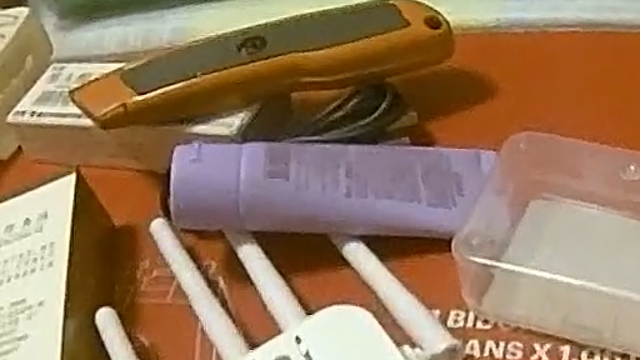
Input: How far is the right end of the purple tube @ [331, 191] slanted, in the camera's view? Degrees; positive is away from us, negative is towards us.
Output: 7
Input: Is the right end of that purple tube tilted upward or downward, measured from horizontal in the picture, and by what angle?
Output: 2° downward
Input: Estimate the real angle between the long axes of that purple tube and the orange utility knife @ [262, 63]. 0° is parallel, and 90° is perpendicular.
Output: 18°
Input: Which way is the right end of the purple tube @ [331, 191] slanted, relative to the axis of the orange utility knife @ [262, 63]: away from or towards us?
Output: Away from us
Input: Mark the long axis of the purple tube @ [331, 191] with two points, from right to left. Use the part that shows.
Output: [494, 199] and [169, 188]
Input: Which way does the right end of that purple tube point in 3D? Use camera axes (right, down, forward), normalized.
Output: [0.99, 0.04, 0.11]
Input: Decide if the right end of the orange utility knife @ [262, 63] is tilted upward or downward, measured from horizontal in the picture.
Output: Upward
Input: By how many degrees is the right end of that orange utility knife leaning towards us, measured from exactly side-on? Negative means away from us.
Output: 7
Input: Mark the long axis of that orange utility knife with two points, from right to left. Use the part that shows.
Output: [451, 26] and [76, 112]
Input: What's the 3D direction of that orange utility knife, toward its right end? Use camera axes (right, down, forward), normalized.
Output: [0.98, -0.20, -0.09]
